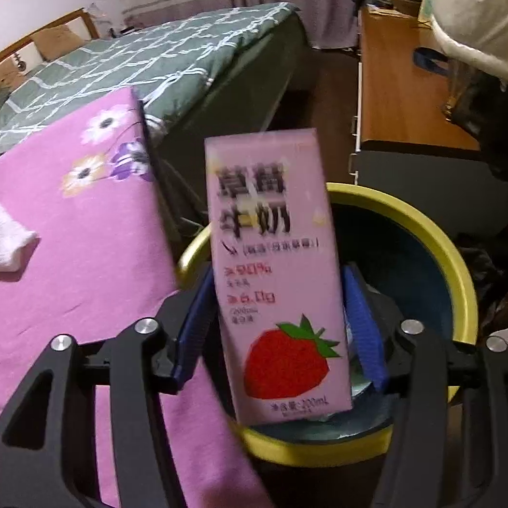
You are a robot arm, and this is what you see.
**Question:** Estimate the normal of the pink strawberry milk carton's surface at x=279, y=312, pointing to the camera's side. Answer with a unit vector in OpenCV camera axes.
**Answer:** x=-0.10, y=-0.03, z=-0.99

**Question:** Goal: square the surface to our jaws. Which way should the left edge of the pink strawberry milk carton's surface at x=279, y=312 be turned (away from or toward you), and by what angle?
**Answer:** Turn it toward me by 1°.

